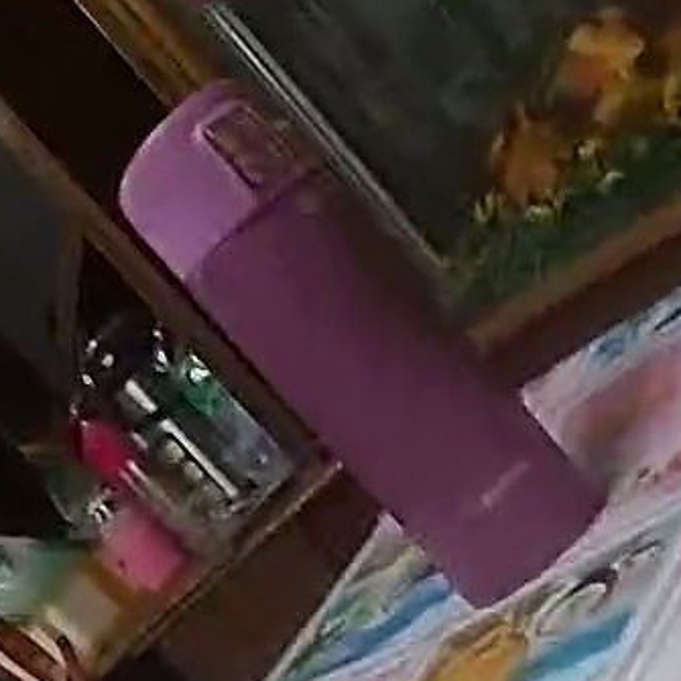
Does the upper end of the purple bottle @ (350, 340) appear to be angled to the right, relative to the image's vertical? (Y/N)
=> N
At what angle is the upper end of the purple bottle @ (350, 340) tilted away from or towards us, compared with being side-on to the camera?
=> towards us by 4°
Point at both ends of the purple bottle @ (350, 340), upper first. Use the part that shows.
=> (163, 118) and (543, 571)
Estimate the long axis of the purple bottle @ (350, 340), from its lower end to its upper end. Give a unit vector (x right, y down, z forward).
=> (-0.64, -0.76, -0.06)
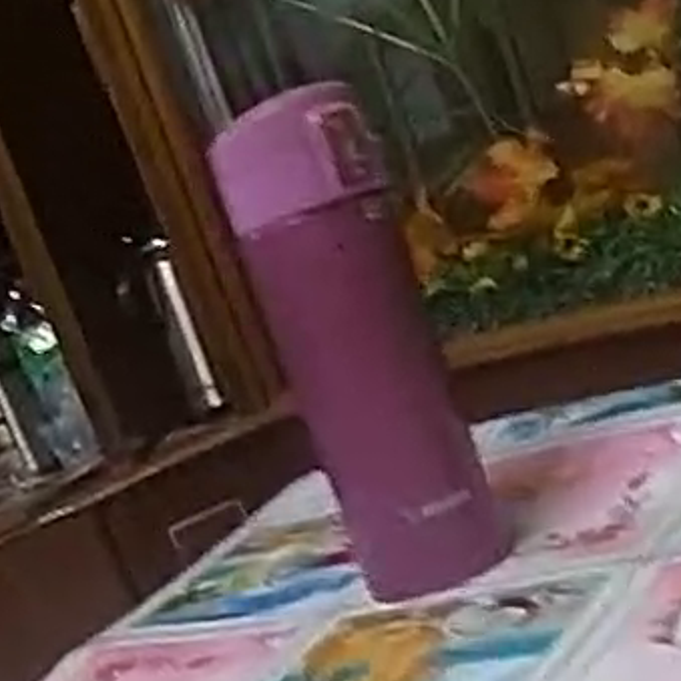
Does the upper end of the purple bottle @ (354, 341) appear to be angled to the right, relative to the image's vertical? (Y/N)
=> N
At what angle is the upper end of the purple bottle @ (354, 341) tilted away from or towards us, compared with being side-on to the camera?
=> towards us by 6°
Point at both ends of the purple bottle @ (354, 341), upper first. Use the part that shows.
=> (268, 96) and (442, 593)
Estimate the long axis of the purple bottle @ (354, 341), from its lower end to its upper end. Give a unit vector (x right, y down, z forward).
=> (-0.33, -0.94, -0.10)
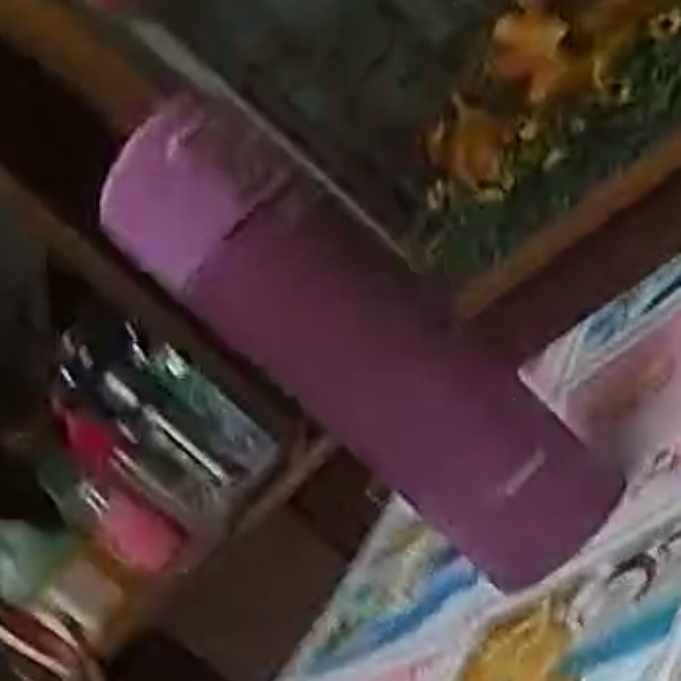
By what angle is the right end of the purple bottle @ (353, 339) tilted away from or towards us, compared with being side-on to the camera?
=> away from us by 6°
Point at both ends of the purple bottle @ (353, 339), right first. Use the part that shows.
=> (570, 559) and (135, 131)
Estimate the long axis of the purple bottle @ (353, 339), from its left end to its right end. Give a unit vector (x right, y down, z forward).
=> (0.70, 0.71, 0.09)
